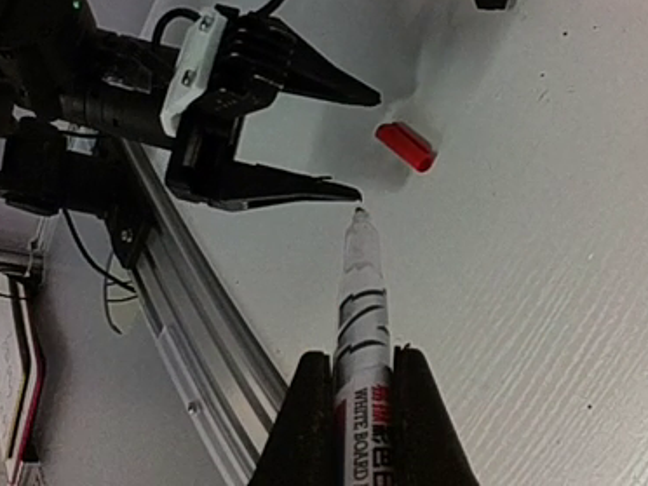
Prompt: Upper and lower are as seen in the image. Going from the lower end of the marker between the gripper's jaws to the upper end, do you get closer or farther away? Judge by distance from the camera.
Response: Farther away

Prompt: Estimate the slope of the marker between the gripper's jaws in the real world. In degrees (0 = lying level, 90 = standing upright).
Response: 35°

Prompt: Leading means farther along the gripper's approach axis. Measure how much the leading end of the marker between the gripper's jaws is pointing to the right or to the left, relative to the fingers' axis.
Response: Left by 1°

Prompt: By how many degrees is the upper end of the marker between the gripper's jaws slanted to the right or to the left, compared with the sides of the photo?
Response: 0°

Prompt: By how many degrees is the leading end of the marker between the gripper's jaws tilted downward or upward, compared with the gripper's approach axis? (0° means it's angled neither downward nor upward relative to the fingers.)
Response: Down by 14°

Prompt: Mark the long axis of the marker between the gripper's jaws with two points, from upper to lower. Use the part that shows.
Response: (361, 208) and (363, 485)

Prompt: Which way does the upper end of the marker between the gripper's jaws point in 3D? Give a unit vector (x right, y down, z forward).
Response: x=0.06, y=-0.48, z=0.88

